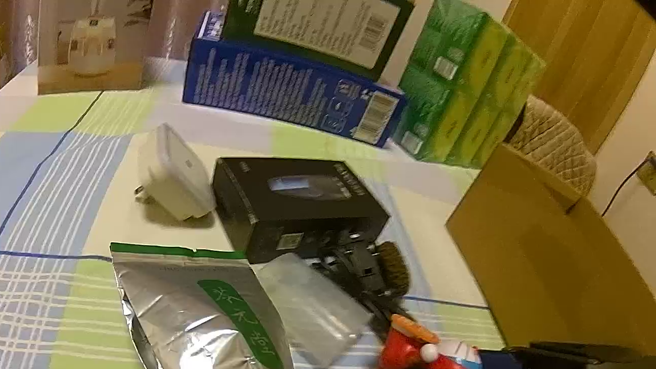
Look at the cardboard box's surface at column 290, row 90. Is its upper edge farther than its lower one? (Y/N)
N
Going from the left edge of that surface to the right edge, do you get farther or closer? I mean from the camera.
Farther
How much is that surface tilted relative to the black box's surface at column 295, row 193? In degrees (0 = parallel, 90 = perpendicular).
88°
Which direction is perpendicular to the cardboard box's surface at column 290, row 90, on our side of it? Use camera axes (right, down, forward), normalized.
x=0.20, y=0.57, z=-0.80
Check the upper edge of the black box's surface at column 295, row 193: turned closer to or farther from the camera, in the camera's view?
Farther
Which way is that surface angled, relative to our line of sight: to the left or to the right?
Right
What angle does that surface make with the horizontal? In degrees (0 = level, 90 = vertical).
1°
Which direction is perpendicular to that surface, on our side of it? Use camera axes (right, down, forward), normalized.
x=0.39, y=-0.77, z=-0.51
